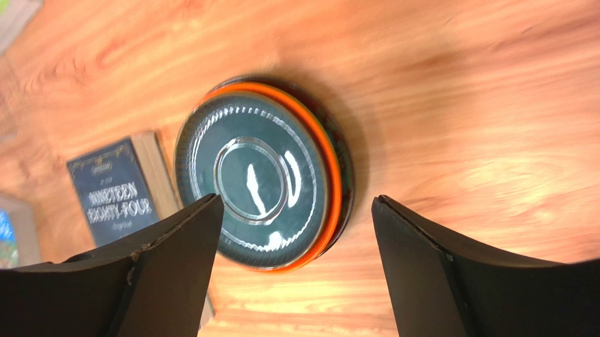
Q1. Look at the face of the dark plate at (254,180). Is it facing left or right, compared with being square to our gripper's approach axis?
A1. left

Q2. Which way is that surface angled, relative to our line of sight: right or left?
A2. left

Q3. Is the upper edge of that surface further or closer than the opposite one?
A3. closer

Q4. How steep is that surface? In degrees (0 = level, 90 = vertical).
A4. 2°

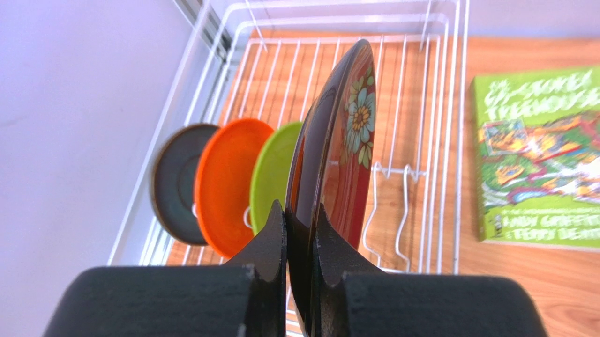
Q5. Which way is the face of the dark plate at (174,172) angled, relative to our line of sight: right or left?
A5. right

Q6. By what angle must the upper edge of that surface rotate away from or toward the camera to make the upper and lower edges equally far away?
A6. turn it 1° away from the camera

